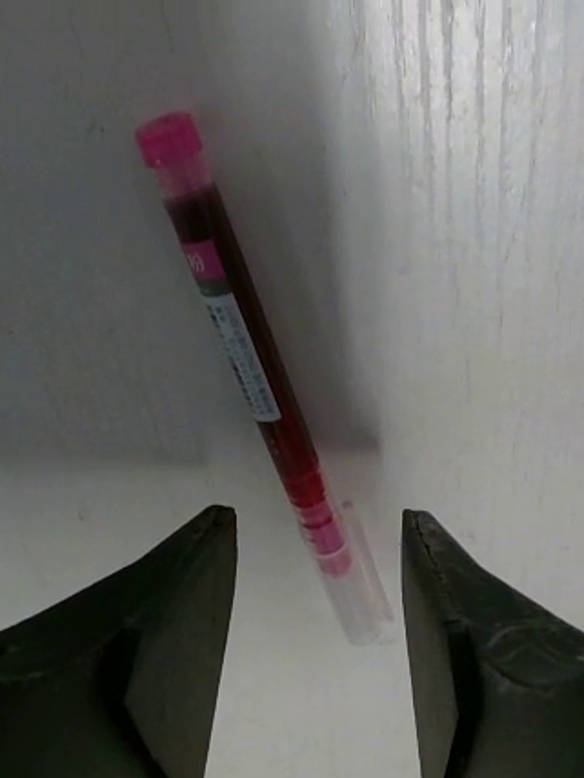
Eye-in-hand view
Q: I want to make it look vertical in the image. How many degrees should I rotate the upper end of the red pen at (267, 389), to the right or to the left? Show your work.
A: Ends: upper (160, 117); lower (366, 642)
Result: Turn it to the right by 21°
